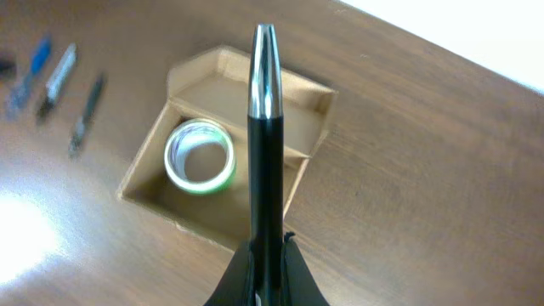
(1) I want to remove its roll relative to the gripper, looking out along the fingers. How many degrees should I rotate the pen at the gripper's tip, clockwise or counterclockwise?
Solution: turn it 1 degree clockwise
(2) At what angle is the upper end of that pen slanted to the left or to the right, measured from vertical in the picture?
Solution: 1 degree to the left
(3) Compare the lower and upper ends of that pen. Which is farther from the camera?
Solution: the lower end
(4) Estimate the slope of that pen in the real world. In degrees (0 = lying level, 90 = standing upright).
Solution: 28 degrees
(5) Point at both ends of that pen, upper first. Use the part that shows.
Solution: (264, 24) and (268, 305)
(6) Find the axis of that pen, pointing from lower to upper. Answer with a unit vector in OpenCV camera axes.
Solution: (-0.01, -0.96, -0.27)
